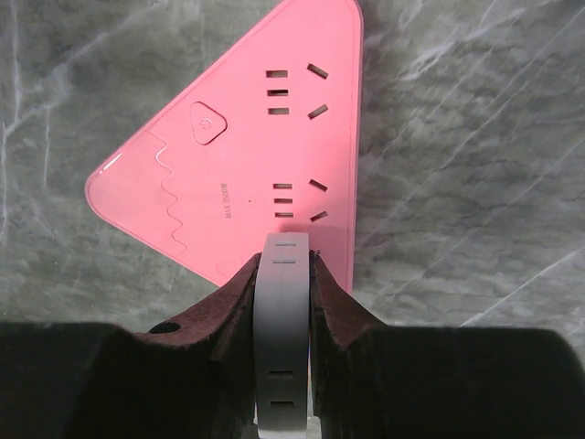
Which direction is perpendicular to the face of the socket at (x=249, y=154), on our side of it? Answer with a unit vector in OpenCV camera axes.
(-0.13, 0.44, -0.89)
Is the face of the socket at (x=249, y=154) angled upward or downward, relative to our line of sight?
down
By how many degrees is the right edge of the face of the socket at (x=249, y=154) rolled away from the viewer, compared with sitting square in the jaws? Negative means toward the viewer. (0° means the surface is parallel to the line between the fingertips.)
-6
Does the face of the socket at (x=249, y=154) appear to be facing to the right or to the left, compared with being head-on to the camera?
left
